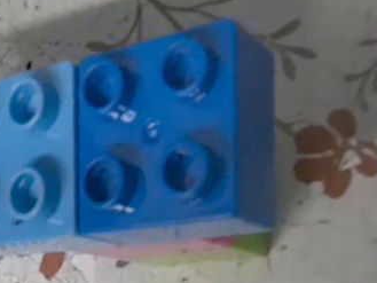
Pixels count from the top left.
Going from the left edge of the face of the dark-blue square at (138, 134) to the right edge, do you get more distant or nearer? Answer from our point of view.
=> nearer
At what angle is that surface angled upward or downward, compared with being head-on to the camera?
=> 14° up
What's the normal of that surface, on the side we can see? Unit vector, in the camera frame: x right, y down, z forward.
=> (-0.43, -0.21, -0.88)
